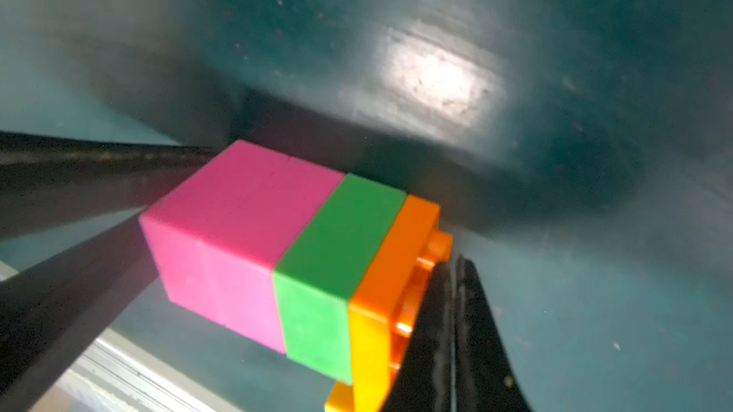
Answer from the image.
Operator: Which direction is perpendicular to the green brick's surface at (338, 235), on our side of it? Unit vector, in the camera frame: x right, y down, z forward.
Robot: x=-0.03, y=-0.64, z=-0.77
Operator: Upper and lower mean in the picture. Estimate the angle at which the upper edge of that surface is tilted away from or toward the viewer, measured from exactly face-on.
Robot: 36 degrees away.
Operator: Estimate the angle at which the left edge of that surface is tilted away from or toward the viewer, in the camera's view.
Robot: 6 degrees away.
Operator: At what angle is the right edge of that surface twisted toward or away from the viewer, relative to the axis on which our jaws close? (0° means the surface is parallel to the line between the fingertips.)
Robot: 5 degrees away.
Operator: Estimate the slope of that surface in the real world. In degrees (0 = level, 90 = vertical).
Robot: 84 degrees.
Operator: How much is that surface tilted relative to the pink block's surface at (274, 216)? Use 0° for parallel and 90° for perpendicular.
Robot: 2 degrees.
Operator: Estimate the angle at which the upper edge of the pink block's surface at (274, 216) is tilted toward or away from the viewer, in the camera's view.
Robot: 41 degrees away.
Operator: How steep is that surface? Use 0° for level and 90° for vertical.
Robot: 86 degrees.
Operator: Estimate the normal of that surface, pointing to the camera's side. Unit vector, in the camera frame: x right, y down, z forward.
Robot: x=-0.01, y=-0.66, z=-0.76
